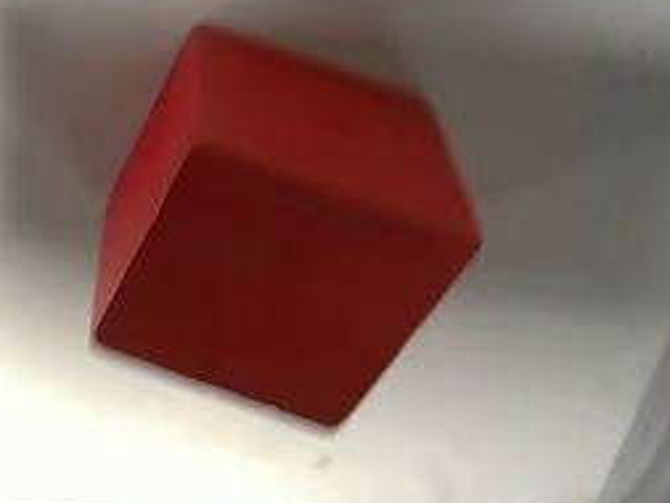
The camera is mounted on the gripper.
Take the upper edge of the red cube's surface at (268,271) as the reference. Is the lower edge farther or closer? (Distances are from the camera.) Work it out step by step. Normal (right, down, forward): (0.10, 0.54, -0.83)
Result: Farther.
